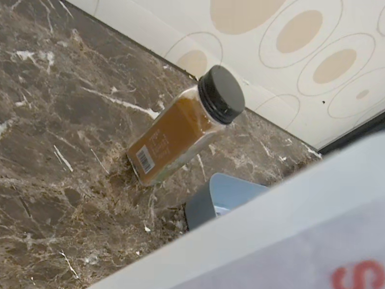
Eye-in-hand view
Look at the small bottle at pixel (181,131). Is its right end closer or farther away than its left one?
closer
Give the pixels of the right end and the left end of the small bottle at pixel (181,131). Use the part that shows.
(236,79) and (135,174)
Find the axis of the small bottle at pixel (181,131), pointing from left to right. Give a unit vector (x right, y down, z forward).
[0.72, -0.55, -0.43]
